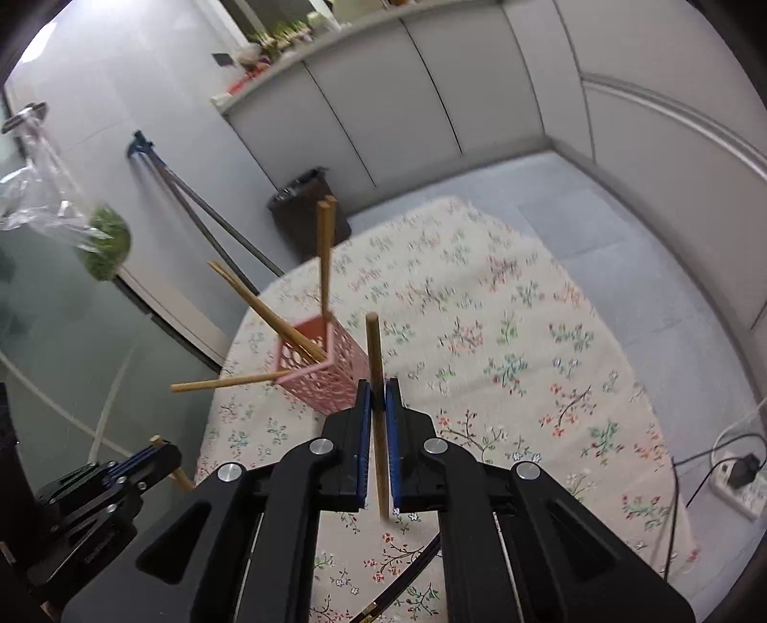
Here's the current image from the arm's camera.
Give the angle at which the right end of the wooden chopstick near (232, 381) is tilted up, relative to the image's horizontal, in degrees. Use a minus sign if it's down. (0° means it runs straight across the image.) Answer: 7
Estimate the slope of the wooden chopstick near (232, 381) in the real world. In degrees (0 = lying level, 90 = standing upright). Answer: 53°
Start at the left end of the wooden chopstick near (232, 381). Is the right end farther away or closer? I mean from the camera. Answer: farther away
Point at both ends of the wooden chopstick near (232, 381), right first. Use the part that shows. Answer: (294, 372) and (170, 388)
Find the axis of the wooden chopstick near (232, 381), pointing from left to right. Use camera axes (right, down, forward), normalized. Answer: [0.61, 0.01, 0.79]
